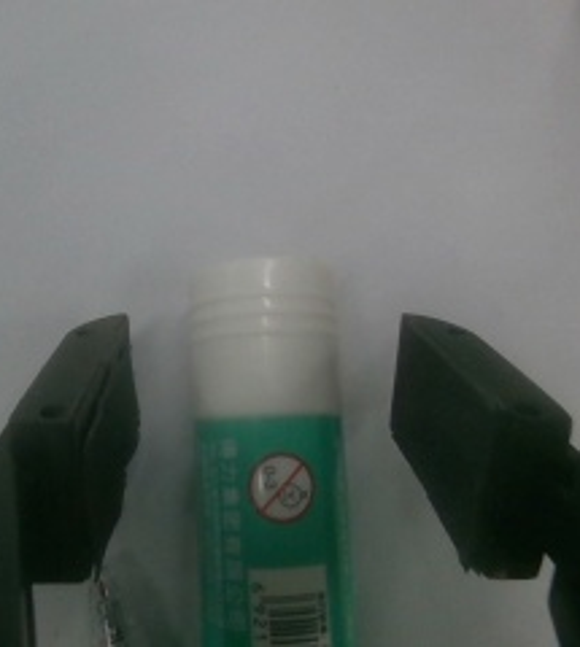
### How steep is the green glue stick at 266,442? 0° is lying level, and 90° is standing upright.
3 degrees

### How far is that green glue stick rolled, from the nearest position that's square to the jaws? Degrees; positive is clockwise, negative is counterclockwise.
-2

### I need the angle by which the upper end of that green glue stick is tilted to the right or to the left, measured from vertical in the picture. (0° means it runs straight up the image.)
3 degrees left

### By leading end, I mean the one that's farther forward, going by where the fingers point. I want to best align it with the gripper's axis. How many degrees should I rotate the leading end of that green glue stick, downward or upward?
turn it 60 degrees down

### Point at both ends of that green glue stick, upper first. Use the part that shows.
256,261 and 277,646

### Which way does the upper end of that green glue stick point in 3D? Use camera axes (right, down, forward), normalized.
x=-0.07, y=-0.97, z=0.21

